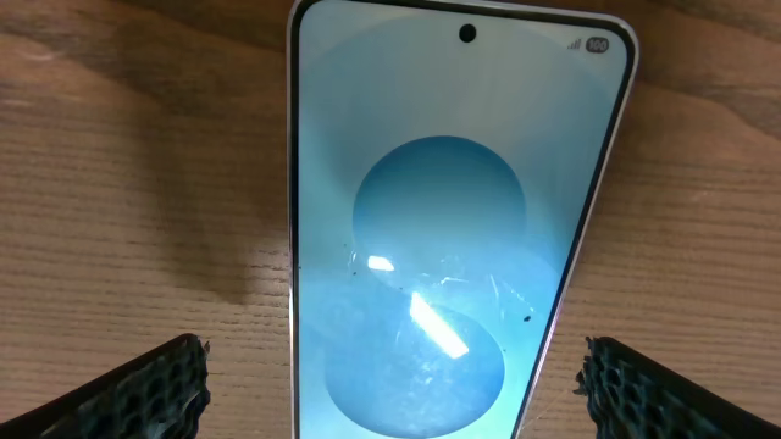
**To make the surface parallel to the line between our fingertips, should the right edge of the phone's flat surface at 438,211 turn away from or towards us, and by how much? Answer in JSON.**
{"turn": "towards", "degrees": 1}

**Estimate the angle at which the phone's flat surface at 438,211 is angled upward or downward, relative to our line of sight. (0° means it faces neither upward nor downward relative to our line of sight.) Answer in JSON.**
{"direction": "down", "degrees": 21}

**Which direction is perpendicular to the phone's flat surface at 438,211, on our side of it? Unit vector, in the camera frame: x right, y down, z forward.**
x=0.01, y=0.38, z=-0.92

